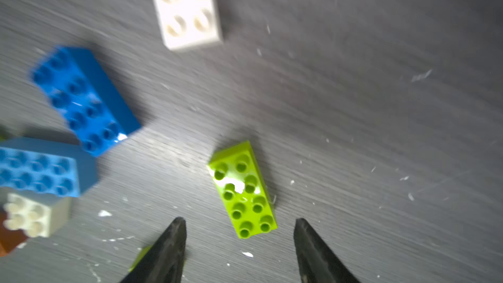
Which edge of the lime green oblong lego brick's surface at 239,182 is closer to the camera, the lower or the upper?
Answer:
the upper edge
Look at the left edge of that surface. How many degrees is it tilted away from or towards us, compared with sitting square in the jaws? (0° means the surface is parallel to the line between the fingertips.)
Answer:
away from us by 1°
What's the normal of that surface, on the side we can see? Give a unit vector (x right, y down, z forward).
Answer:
x=-0.02, y=0.30, z=-0.95
